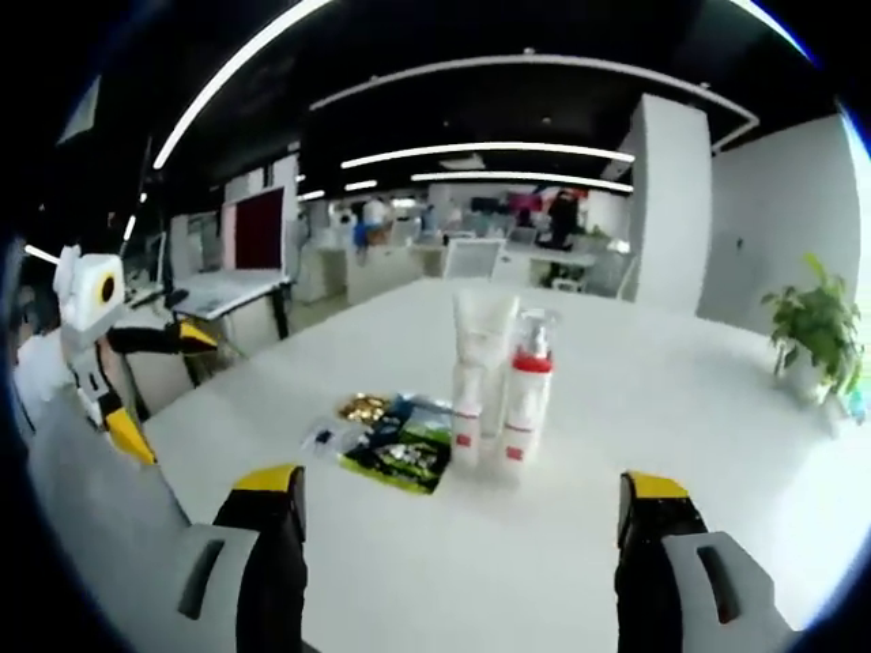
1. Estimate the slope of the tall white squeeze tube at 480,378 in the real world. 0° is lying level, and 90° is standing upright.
73°
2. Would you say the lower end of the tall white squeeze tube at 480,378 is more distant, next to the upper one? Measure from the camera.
yes
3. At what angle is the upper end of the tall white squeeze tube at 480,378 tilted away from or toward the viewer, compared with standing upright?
17° away
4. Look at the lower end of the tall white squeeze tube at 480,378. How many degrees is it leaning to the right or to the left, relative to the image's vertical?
5° left
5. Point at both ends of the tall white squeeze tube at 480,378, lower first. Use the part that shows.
471,465 and 487,290
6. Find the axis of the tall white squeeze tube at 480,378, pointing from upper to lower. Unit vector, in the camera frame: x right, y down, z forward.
x=-0.06, y=1.00, z=0.07
